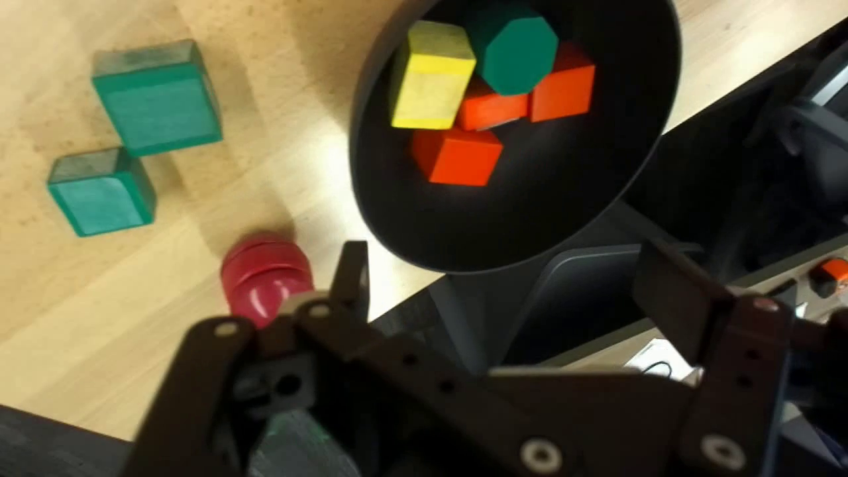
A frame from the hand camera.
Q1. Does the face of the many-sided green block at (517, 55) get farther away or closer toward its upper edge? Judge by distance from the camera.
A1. closer

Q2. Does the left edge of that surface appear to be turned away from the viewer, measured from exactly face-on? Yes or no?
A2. no

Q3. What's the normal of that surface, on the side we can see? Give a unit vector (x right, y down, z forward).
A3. x=0.35, y=0.65, z=-0.68

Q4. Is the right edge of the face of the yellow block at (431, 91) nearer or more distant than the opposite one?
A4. more distant

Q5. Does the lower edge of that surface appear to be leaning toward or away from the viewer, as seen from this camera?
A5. away

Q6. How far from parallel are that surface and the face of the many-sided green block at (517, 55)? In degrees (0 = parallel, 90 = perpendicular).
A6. 3°

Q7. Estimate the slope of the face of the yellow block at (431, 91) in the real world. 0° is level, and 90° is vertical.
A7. 4°

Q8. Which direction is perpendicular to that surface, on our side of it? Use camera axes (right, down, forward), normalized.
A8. x=0.34, y=0.69, z=-0.64

